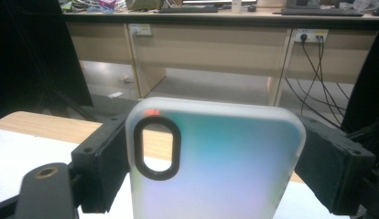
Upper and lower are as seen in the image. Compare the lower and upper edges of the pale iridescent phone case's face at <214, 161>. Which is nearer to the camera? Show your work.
Normal (right, down, forward): x=-0.03, y=0.40, z=-0.92
Result: The upper edge
